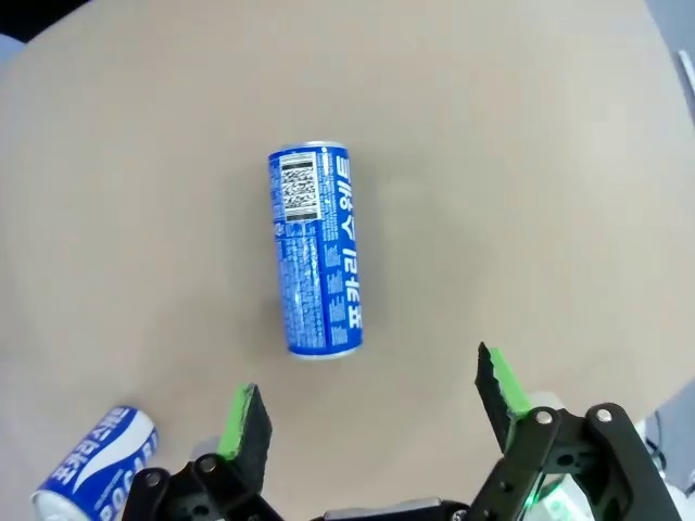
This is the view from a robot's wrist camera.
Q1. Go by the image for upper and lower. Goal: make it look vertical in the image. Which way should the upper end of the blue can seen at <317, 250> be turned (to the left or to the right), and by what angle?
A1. turn it to the right by 5 degrees

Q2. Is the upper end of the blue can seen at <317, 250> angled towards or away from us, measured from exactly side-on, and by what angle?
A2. towards us by 2 degrees

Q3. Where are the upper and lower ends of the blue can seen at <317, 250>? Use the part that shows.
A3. <307, 141> and <328, 358>

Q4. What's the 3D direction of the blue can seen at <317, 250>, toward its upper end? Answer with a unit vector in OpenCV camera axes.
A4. x=-0.09, y=-0.99, z=-0.07

